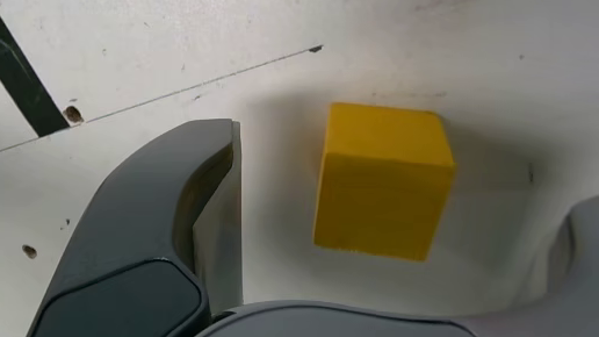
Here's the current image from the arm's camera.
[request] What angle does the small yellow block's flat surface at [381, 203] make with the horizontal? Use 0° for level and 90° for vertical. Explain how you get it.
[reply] Normal (right, down, forward): [-0.11, 0.48, -0.87]
Up: [-0.10, 0.51, -0.85]
Result: 2 degrees
